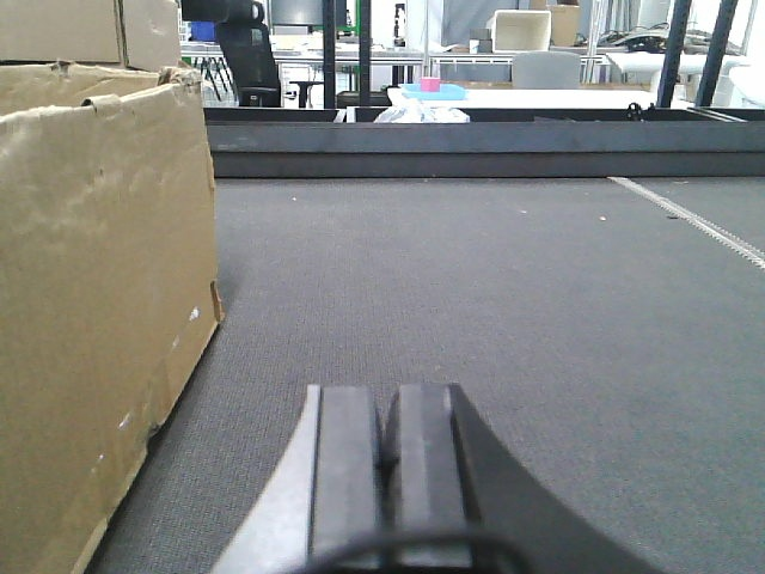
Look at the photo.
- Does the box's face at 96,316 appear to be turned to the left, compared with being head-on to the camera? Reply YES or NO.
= NO
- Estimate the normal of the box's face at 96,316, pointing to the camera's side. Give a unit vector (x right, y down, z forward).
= [1.00, 0.03, 0.02]
